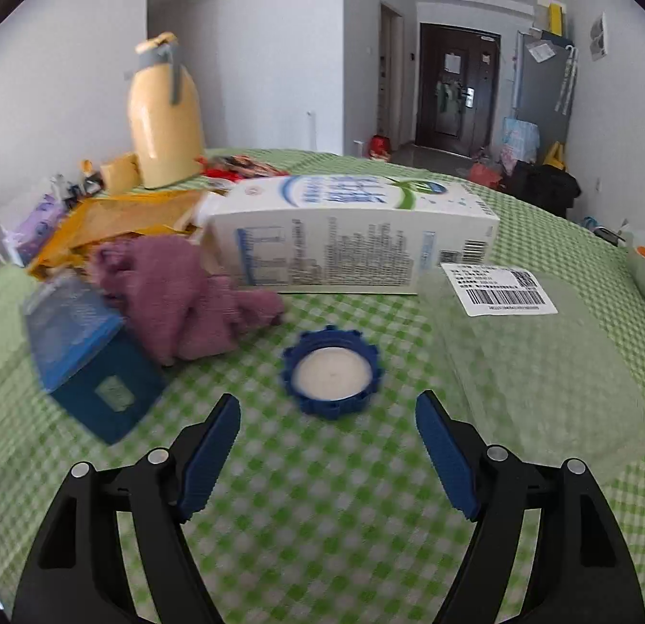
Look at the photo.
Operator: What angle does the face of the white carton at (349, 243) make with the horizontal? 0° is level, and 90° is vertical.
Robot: 88 degrees
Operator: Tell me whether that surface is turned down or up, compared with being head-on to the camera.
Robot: Down
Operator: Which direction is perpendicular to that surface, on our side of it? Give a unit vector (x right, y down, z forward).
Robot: [-0.05, 0.66, -0.75]
